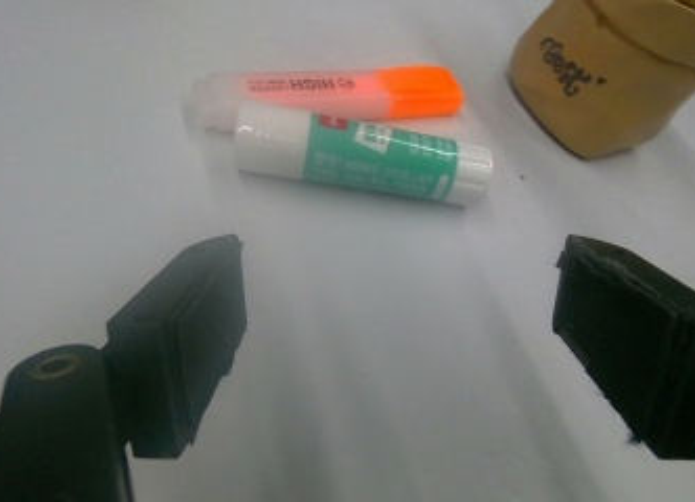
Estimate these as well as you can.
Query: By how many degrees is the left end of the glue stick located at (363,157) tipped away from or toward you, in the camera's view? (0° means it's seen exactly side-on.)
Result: toward me by 8 degrees
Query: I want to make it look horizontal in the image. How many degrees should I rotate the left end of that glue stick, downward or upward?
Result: turn it downward by 10 degrees
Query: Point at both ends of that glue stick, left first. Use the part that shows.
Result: (235,134) and (489,180)
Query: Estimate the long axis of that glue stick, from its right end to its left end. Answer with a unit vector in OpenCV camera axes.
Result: (-0.98, -0.14, -0.12)
